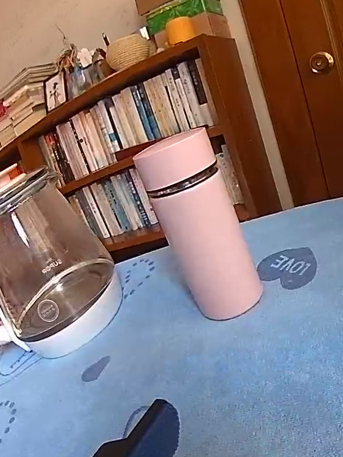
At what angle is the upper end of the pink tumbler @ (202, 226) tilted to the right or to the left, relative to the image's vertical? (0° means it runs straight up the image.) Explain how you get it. Ends: upper (166, 137); lower (241, 314)
Result: 23° to the left
